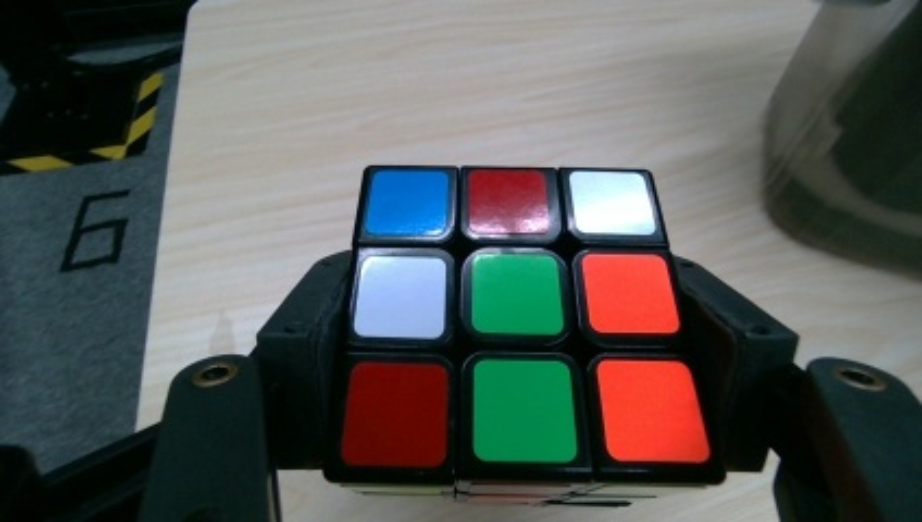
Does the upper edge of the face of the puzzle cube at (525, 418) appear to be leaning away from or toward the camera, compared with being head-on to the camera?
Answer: Away.
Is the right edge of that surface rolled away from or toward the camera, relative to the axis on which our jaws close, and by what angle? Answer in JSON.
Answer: {"direction": "none", "degrees": 0}
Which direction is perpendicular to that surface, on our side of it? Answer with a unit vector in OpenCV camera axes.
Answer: [-0.01, -0.54, -0.84]
